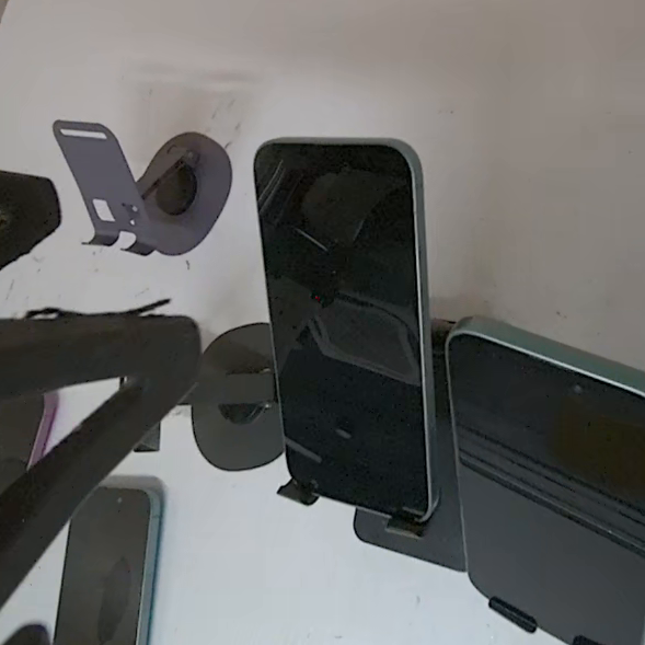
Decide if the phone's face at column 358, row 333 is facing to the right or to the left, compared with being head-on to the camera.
Left.

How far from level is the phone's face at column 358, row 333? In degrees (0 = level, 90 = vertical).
34 deg.

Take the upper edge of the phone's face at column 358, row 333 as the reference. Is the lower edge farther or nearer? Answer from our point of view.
Farther.

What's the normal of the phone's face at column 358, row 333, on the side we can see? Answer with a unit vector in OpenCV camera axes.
x=-0.53, y=0.36, z=-0.76

